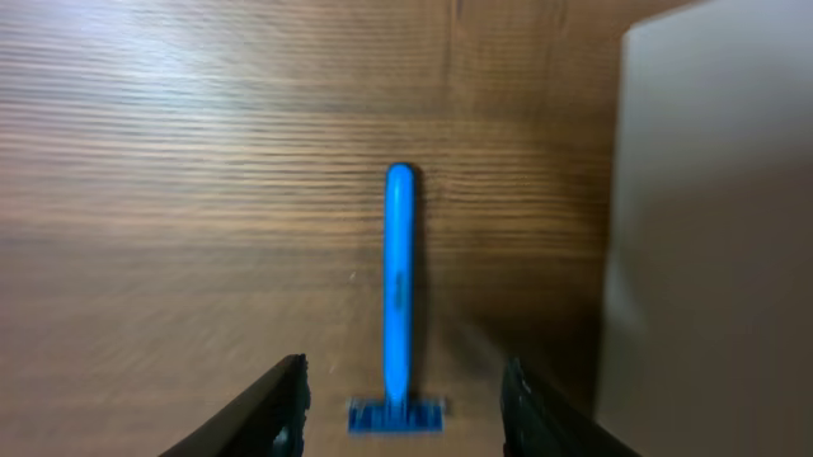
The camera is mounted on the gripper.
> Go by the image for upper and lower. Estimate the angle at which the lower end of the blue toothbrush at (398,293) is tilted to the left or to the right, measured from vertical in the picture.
1 deg to the left
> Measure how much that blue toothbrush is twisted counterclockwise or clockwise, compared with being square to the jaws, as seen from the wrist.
1 deg clockwise
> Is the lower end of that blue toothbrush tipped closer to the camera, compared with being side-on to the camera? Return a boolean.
False
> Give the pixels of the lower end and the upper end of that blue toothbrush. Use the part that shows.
(394,434) and (401,164)
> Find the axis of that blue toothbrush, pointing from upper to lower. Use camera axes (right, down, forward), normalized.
(-0.03, 0.98, 0.21)
